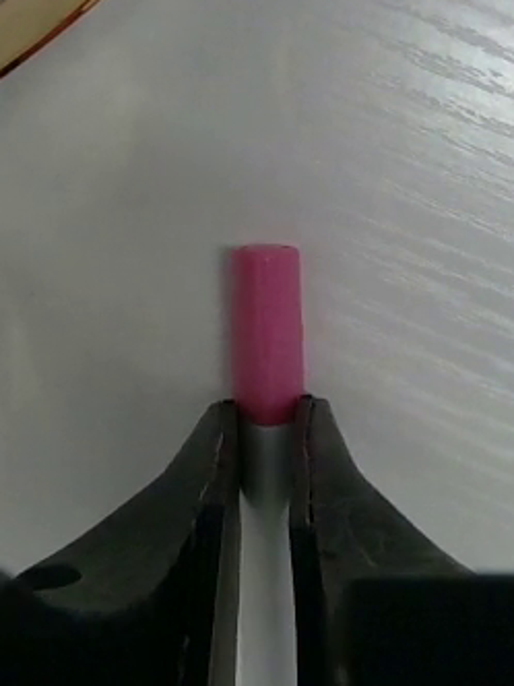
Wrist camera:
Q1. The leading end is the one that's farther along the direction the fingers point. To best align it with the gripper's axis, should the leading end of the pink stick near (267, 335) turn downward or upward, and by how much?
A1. turn it 47 deg down

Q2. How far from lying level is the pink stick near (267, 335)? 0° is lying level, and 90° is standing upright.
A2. 3 deg

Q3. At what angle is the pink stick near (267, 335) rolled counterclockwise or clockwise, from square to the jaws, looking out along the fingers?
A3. 1 deg CCW

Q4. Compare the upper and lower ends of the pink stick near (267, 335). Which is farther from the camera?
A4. lower

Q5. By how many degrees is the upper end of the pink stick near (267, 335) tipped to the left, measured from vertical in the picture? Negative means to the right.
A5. 2

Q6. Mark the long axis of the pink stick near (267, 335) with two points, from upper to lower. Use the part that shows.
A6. (264, 246) and (270, 424)

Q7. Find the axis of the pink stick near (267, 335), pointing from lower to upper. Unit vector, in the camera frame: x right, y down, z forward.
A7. [-0.03, -0.99, -0.15]

